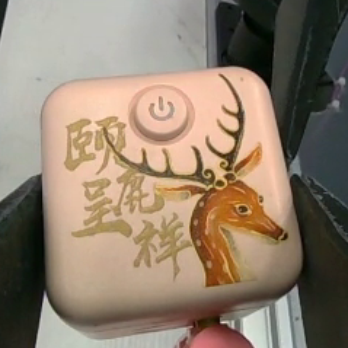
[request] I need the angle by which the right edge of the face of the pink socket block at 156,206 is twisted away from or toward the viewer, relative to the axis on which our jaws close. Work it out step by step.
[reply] Normal (right, down, forward): [0.04, -0.29, -0.96]
Line between the fingertips: [1.00, 0.01, -0.04]
Result: away by 5 degrees
